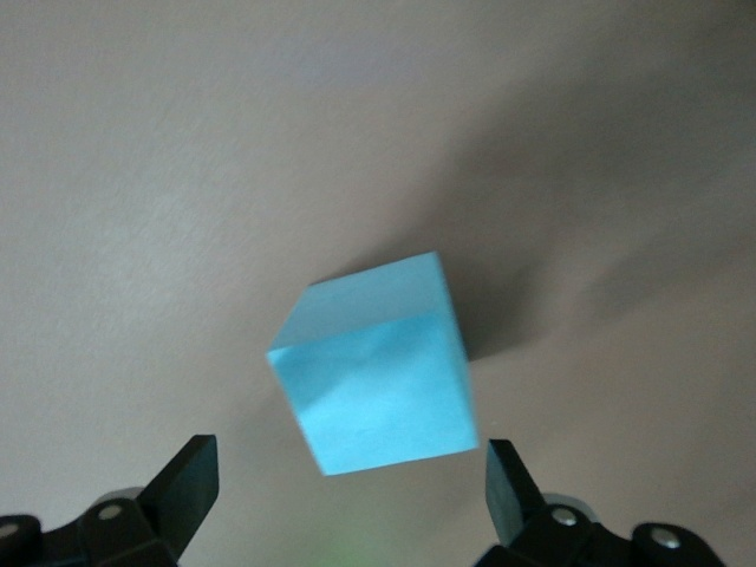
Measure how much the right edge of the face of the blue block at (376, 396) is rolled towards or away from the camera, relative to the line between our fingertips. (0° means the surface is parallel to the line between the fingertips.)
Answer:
towards by 5°
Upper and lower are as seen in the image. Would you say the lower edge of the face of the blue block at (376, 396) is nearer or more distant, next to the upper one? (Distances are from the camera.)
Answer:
more distant
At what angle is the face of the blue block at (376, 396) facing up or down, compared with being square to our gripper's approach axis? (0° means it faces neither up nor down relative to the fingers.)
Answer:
down by 18°
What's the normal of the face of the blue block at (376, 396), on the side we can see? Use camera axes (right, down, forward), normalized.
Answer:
[-0.09, 0.38, -0.92]
